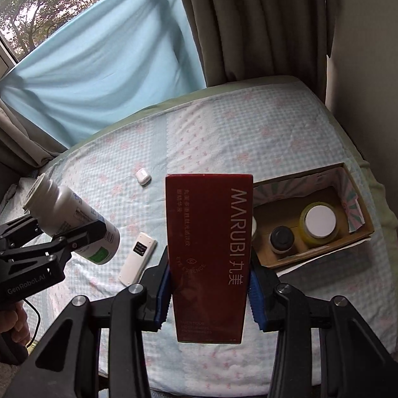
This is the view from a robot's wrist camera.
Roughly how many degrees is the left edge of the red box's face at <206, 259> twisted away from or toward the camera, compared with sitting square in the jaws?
away by 4°

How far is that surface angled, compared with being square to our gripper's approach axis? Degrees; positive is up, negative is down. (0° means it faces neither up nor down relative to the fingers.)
11

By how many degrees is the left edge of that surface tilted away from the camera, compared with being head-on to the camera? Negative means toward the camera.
5

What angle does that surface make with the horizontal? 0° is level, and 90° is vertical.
31°

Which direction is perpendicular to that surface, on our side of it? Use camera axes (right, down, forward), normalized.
x=-0.12, y=0.05, z=-0.99

